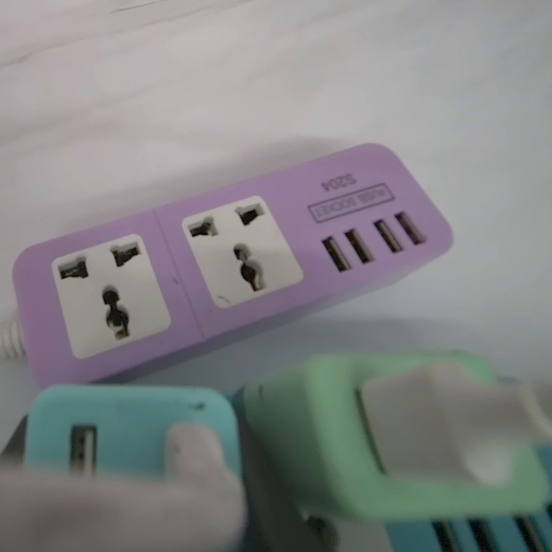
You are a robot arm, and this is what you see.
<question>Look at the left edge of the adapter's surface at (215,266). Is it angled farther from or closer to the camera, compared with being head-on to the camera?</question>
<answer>closer</answer>
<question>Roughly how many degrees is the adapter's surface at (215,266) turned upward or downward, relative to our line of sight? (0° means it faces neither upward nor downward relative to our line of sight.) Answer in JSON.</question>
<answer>{"direction": "up", "degrees": 21}</answer>
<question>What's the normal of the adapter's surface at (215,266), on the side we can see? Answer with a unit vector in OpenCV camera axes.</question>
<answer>(0.37, -0.33, -0.87)</answer>
